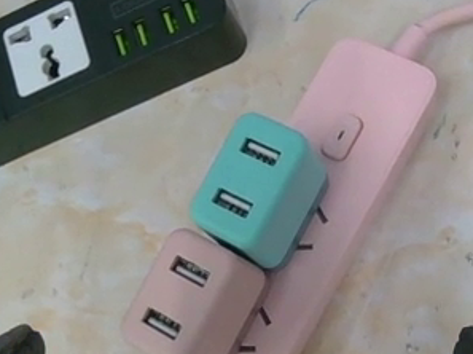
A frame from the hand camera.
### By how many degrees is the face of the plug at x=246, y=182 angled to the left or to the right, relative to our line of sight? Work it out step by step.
Normal (right, down, forward): (-0.28, -0.28, -0.92)
Result: to the left by 16 degrees

